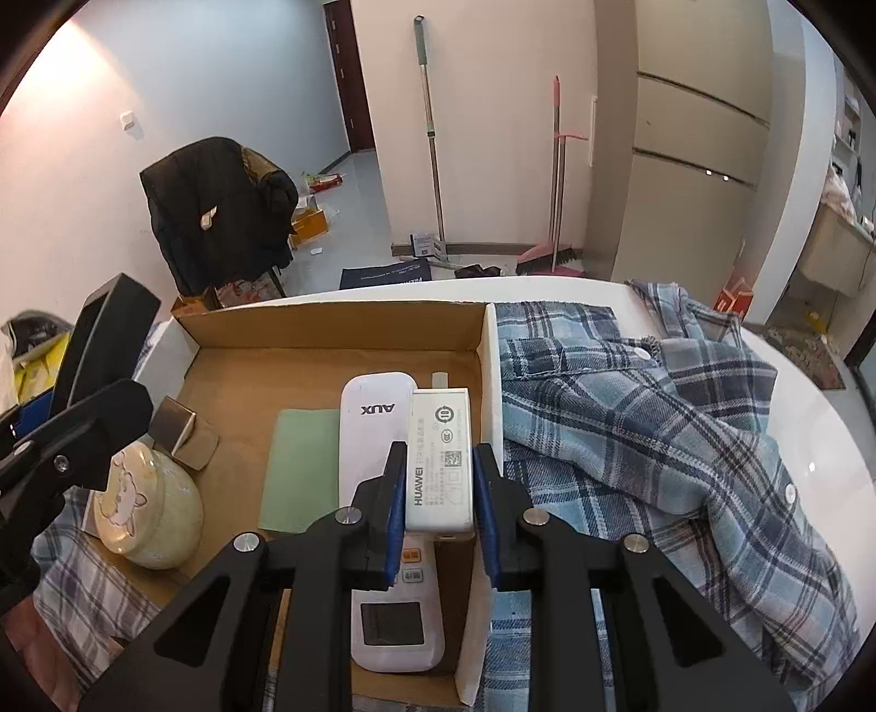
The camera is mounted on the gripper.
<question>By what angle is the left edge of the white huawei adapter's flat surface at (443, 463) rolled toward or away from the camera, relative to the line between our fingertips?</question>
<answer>away by 3°</answer>
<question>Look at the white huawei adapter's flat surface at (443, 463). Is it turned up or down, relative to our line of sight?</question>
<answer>up</answer>
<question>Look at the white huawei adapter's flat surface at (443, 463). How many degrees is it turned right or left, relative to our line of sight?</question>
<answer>left by 2°</answer>
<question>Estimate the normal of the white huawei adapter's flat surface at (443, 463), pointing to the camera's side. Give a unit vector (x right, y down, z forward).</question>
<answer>x=-0.05, y=-0.58, z=-0.81</answer>
